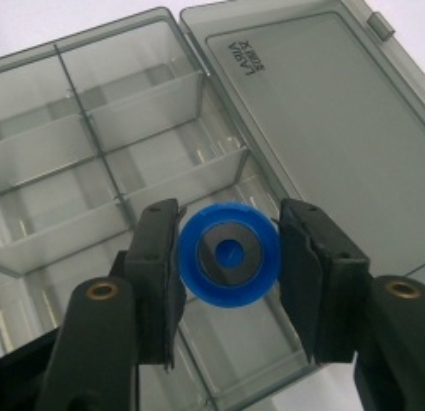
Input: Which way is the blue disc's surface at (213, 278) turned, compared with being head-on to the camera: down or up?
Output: down
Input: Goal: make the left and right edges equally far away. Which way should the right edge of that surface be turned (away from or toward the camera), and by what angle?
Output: turn it 4 degrees toward the camera
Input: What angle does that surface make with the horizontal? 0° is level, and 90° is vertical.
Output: 24 degrees
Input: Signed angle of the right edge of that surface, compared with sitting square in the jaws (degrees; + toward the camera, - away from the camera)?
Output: -1
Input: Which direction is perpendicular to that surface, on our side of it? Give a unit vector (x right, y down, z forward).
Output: x=0.07, y=0.08, z=-0.99
